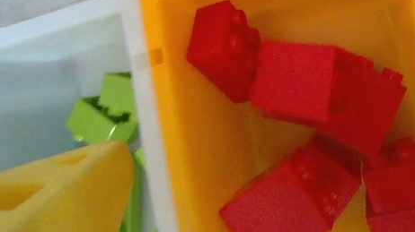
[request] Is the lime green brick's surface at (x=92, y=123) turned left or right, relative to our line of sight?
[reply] left
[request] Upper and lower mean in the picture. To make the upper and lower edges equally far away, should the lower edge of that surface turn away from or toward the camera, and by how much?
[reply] turn it 8 deg toward the camera
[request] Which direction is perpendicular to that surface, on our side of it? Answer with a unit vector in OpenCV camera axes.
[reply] (-0.42, 0.11, -0.90)
